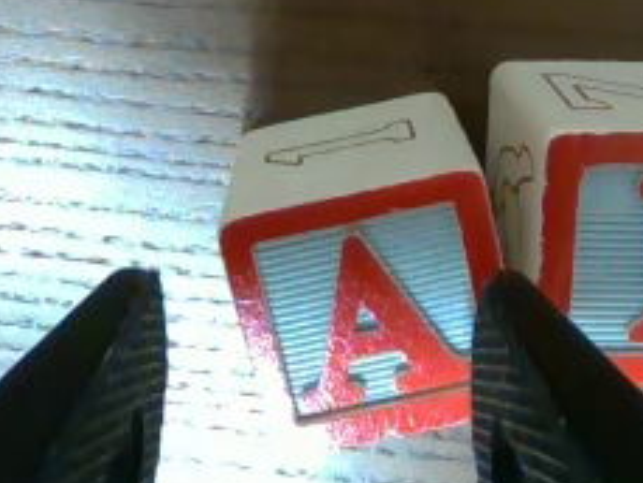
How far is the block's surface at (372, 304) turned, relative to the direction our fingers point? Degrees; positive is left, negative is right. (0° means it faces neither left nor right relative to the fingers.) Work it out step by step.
Normal (right, down, forward): x=0.01, y=0.36, z=-0.93
Fingers: x=-0.01, y=-0.66, z=0.75
Result: 0

